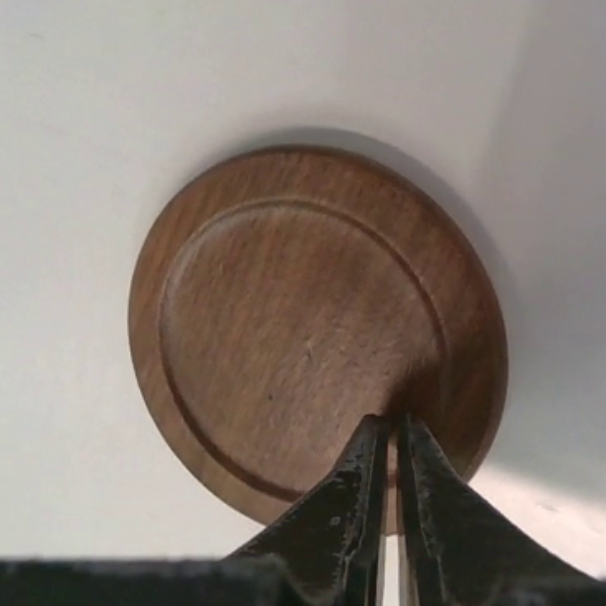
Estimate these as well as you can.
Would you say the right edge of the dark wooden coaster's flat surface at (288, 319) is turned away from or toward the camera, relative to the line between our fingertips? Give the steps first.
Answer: Normal (right, down, forward): (-0.46, 0.21, -0.86)
Line between the fingertips: (0.99, 0.00, -0.13)
Result: Toward.
